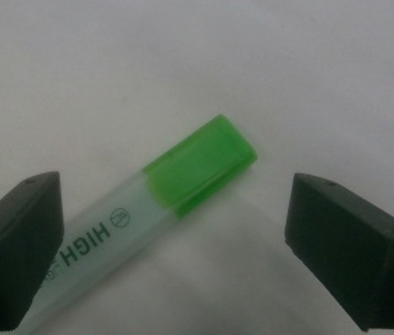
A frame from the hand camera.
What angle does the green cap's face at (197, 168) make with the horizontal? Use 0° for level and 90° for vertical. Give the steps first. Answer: Normal (right, down, forward): (0.13, -0.25, -0.96)
Up: (0.10, -0.25, -0.96)
Result: 2 degrees
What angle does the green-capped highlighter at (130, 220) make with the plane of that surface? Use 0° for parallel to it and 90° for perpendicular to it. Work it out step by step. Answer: Ends: right (235, 129); left (9, 325)
Axis, left to right (right, down, forward): (0.73, -0.64, 0.25)
Other normal: (0.13, -0.25, -0.96)
Result: 1 degree
